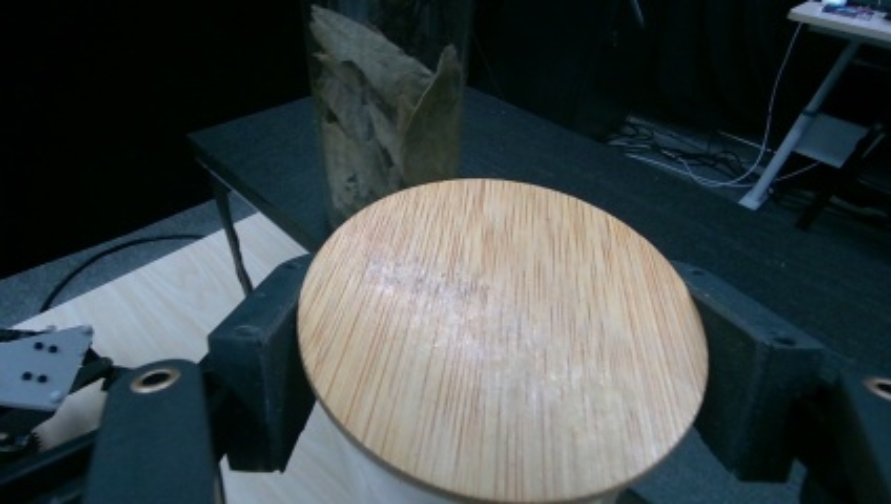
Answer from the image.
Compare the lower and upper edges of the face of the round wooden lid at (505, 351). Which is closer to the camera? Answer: the lower edge
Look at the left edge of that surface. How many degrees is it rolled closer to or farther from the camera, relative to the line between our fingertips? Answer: 3° closer to the camera
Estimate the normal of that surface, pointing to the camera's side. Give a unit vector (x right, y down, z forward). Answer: [0.05, -0.71, -0.70]
